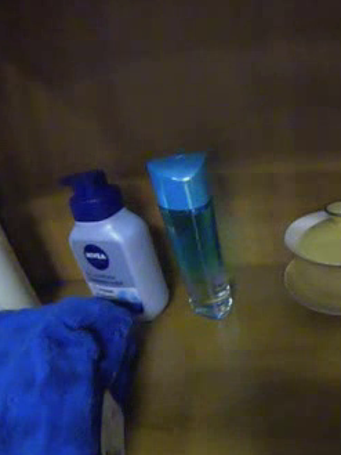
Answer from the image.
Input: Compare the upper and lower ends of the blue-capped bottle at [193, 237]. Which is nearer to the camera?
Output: the upper end
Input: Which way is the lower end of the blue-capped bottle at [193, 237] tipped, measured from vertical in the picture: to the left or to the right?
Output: to the right
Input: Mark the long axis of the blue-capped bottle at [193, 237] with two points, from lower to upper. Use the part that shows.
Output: [216, 319] and [174, 154]
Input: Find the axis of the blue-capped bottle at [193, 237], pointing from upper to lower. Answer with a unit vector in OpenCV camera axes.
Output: x=0.23, y=0.82, z=0.53
